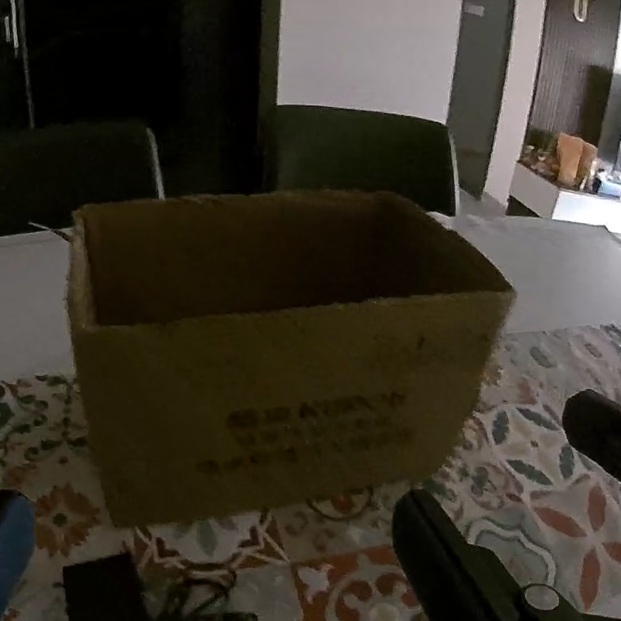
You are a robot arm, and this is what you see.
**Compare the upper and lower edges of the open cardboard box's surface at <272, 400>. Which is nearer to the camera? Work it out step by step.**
Normal (right, down, forward): [0.33, 0.56, -0.76]
Result: the upper edge

